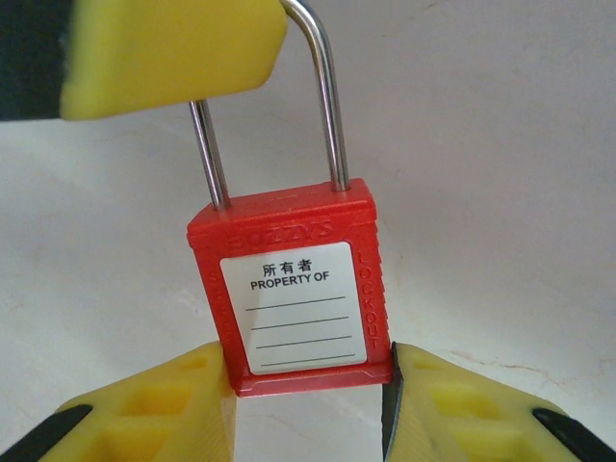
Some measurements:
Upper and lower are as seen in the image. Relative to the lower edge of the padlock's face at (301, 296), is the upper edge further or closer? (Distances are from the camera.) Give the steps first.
Normal (right, down, forward): [-0.01, 0.33, -0.94]
Result: Closer
